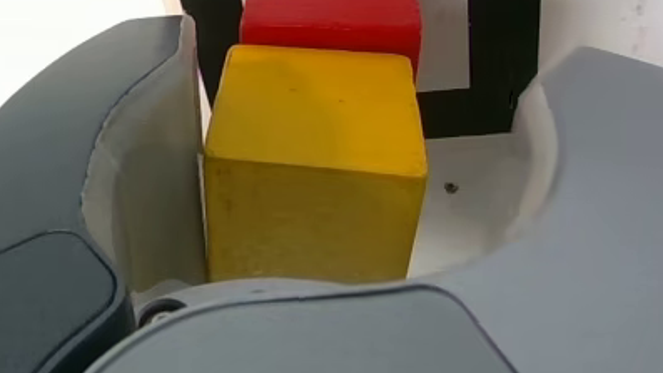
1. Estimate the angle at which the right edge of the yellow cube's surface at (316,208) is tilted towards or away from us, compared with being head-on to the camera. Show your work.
Normal (right, down, forward): (-0.03, 0.61, -0.79)
Result: 4 degrees towards us
